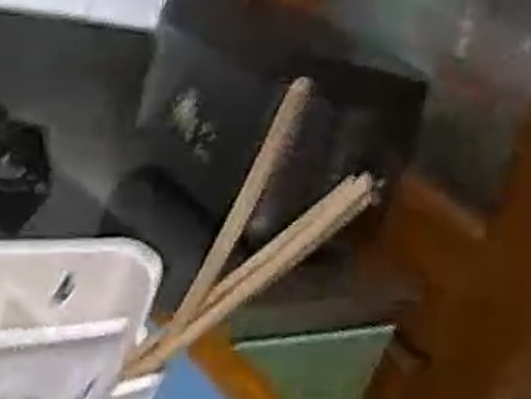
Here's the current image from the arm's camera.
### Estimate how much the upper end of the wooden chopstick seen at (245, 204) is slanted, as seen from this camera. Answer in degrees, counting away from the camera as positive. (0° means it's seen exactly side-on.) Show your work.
Ends: upper (305, 78); lower (178, 328)
Axis, lower to upper (right, down, forward): x=0.48, y=-0.87, z=-0.10
Result: -7

